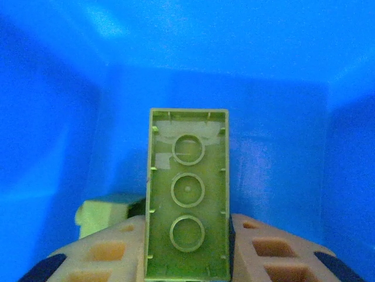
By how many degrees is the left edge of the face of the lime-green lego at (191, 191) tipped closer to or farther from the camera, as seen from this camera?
0 degrees.

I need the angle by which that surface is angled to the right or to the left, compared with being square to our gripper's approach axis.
1 degree left.

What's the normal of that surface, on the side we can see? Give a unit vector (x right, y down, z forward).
[-0.02, -0.21, -0.98]

